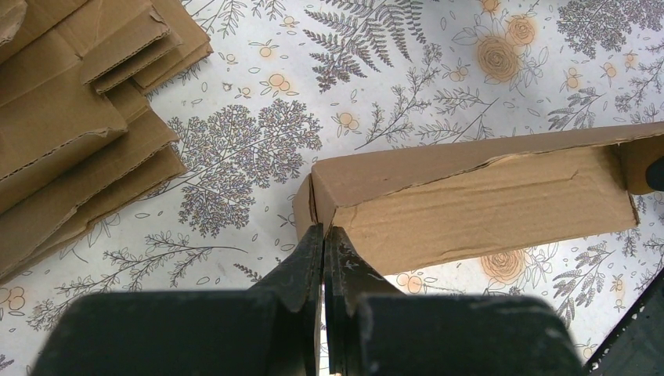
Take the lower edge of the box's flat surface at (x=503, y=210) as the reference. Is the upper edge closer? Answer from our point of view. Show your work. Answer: Normal (right, down, forward): x=0.17, y=0.10, z=-0.98
Result: yes
